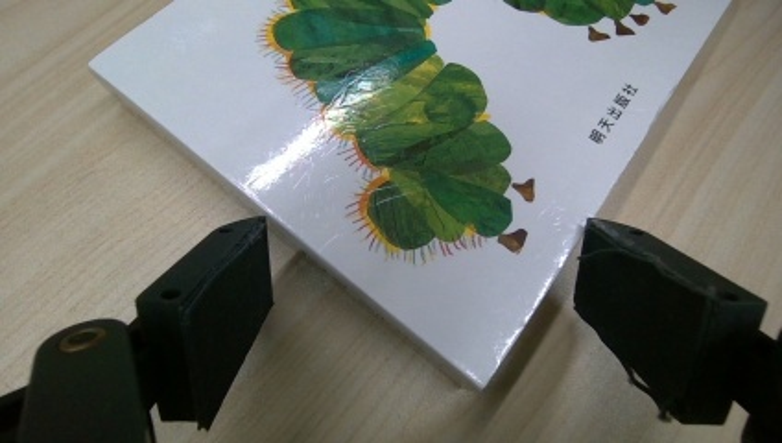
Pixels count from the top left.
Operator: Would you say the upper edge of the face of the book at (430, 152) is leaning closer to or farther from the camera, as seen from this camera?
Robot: farther
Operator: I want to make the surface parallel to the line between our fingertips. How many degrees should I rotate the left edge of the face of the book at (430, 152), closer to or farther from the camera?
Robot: turn it 4 degrees farther from the camera
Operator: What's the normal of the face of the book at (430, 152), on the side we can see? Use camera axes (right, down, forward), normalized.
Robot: x=0.06, y=-0.34, z=-0.94
